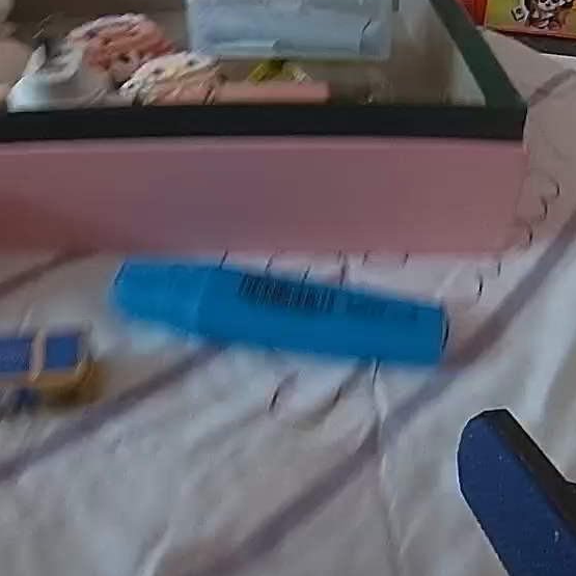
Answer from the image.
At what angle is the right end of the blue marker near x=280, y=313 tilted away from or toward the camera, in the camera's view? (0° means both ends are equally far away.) toward by 7°
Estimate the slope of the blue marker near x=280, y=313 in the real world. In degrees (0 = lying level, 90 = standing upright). 1°
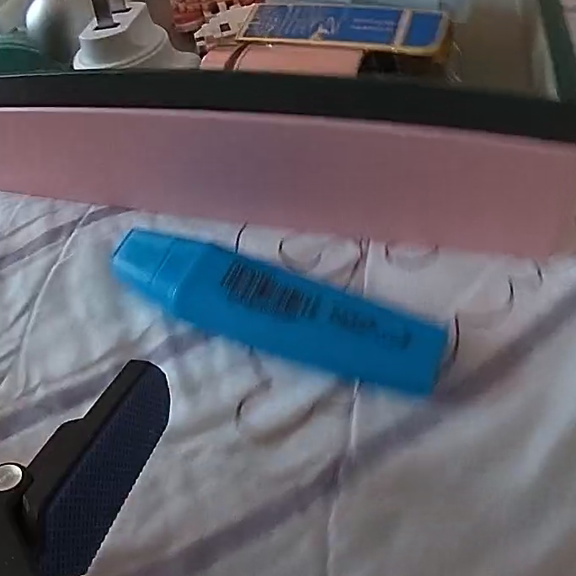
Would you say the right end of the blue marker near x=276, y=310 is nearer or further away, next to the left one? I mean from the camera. nearer
